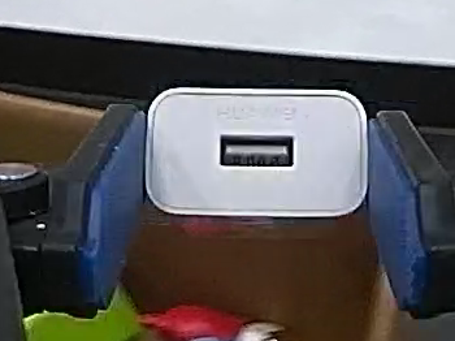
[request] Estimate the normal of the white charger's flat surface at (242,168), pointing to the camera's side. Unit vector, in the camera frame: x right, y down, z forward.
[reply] [-0.05, 0.13, -0.99]
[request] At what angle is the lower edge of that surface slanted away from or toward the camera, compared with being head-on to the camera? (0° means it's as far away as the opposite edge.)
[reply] away from the camera by 7°
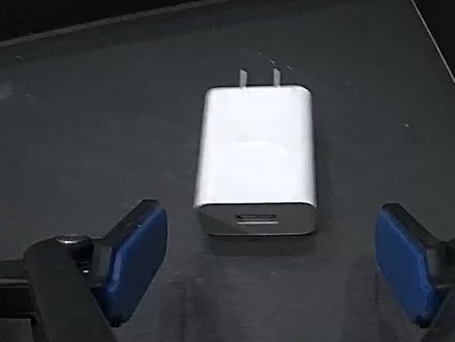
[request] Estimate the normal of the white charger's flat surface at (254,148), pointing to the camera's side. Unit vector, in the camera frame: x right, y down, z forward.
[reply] [-0.11, -0.57, -0.82]
